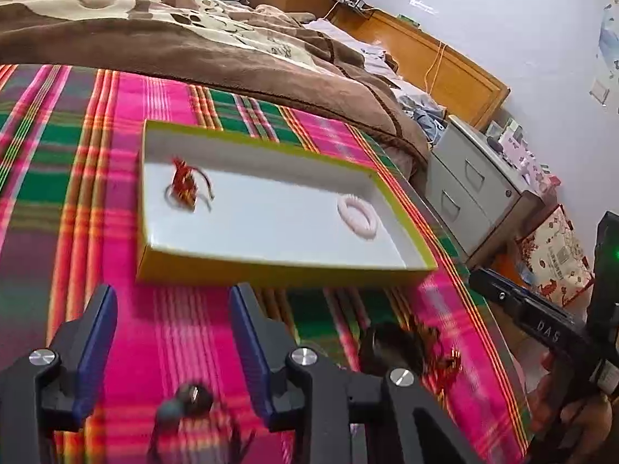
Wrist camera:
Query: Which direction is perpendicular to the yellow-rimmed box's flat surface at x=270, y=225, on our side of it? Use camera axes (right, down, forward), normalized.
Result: (0.49, -0.66, -0.57)
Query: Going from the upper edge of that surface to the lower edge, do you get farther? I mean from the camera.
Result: Nope.
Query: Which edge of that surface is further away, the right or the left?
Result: The right edge.
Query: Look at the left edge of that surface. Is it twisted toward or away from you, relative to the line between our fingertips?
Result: Toward me.
